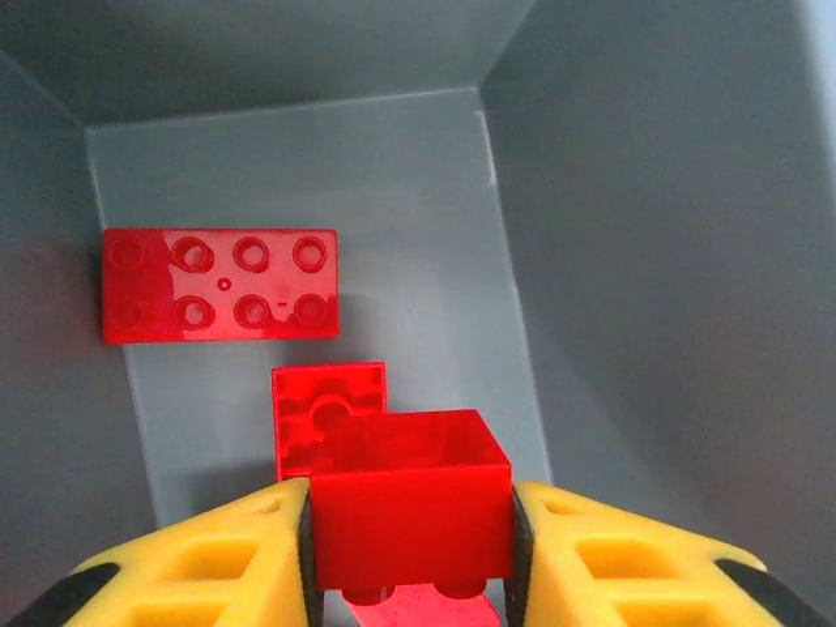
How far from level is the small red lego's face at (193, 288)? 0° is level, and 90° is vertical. 2 deg
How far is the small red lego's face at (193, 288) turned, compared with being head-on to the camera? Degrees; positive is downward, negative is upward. -3
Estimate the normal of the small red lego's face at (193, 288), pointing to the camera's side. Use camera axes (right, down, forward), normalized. (0.17, 0.00, -0.99)
